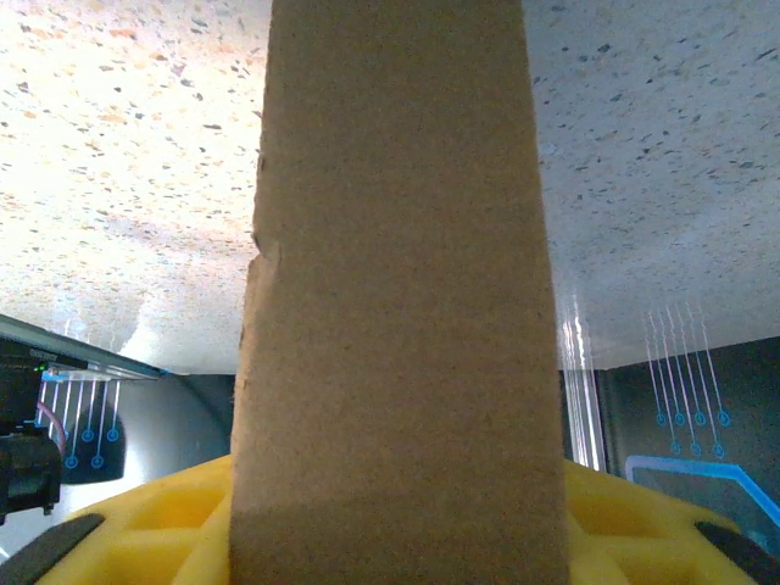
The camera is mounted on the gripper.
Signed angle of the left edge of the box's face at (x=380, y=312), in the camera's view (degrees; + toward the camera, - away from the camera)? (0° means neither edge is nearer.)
-4
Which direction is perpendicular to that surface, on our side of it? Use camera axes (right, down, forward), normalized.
[-0.04, -0.17, -0.98]
